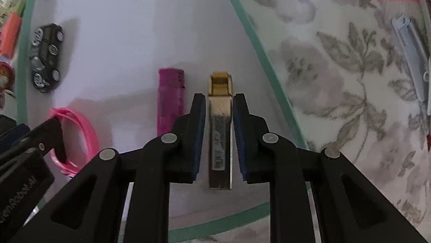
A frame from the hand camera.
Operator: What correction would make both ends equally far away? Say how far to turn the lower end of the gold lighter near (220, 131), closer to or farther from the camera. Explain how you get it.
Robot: Ends: lower (221, 189); upper (220, 72)
Axis, upper to lower (right, down, forward): (0.00, 1.00, -0.09)
Result: turn it 2 degrees farther from the camera
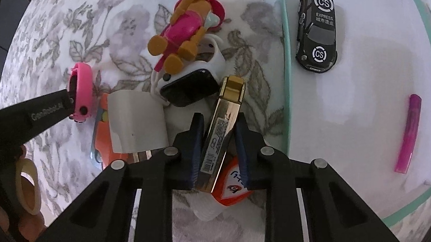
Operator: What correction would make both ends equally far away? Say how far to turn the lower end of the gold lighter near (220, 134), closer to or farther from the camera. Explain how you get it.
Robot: Ends: lower (202, 191); upper (236, 76)
Axis, upper to lower (right, down, forward): (-0.28, 0.96, -0.06)
Result: 0 degrees
